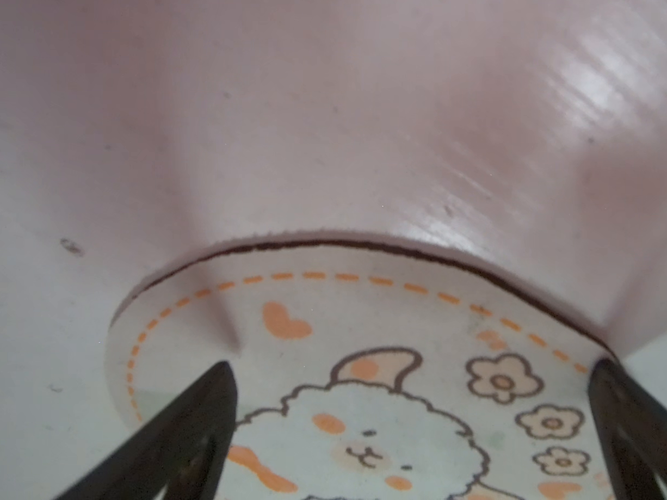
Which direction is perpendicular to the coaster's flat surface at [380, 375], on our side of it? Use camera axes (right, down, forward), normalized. x=-0.28, y=0.65, z=-0.70
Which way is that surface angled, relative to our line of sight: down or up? down
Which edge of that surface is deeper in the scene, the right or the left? the left edge
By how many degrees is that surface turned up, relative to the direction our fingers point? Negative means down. -4
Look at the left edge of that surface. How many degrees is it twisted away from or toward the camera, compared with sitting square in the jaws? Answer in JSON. {"direction": "away", "degrees": 5}
